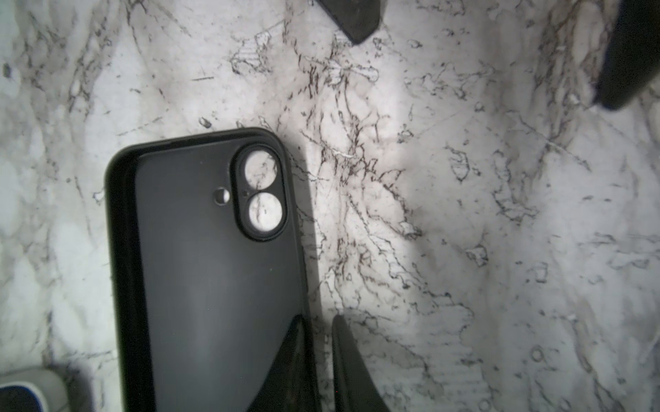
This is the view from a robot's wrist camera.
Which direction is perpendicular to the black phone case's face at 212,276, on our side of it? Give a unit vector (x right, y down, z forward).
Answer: [0.07, -0.05, -1.00]
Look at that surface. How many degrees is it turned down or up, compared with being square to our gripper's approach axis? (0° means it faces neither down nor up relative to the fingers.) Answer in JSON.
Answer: {"direction": "up", "degrees": 31}
